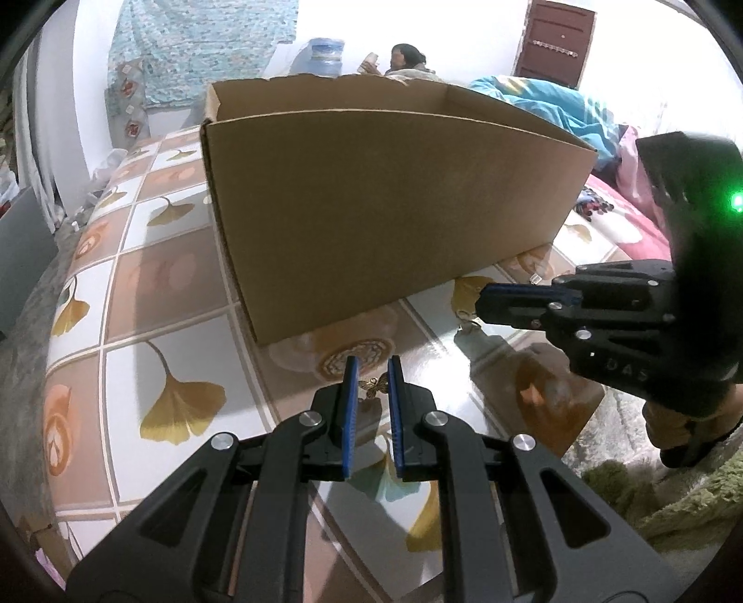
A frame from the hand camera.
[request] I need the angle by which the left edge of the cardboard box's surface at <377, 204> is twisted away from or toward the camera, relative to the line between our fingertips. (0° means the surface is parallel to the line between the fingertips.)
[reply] 28° toward
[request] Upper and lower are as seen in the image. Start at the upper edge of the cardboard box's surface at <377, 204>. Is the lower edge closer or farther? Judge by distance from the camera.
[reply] Farther
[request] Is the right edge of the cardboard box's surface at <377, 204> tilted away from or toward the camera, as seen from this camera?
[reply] Away
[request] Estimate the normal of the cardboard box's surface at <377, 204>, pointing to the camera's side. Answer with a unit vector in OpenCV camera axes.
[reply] x=0.46, y=0.74, z=-0.49
